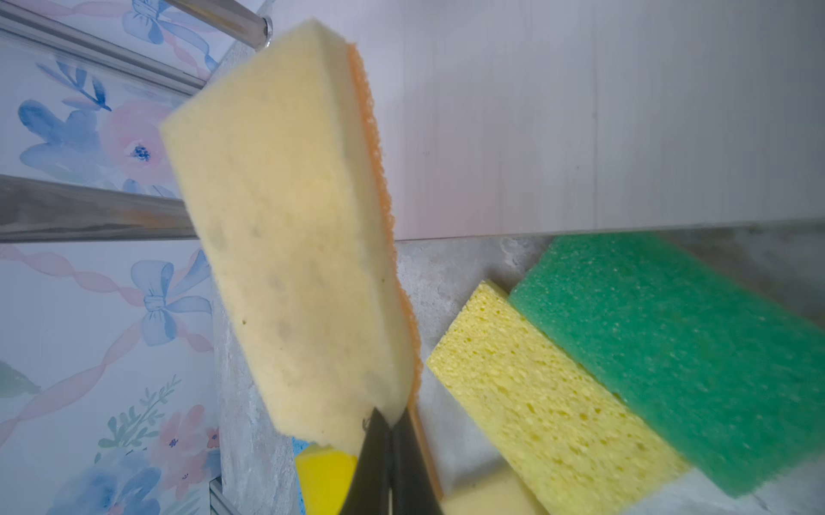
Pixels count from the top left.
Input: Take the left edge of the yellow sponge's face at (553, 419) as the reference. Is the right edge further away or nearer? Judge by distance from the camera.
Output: Nearer.
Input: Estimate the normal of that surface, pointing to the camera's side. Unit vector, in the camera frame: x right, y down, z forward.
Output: [-0.58, 0.03, -0.81]
